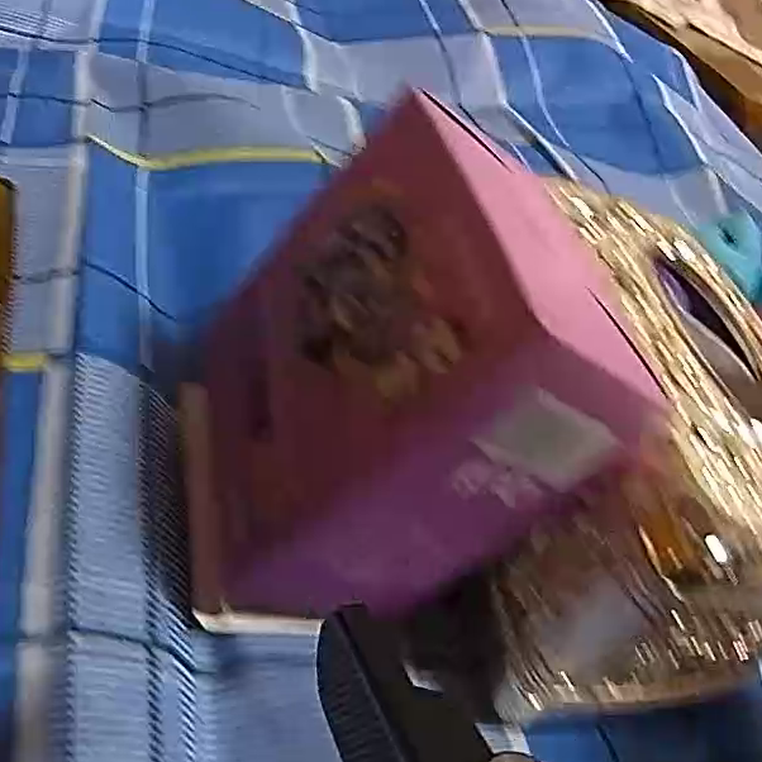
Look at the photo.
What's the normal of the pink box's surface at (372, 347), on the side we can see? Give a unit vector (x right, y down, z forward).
x=-0.74, y=-0.28, z=-0.61
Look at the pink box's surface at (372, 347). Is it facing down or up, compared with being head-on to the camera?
Up
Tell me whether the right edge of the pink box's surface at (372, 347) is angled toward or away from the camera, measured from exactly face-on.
Toward
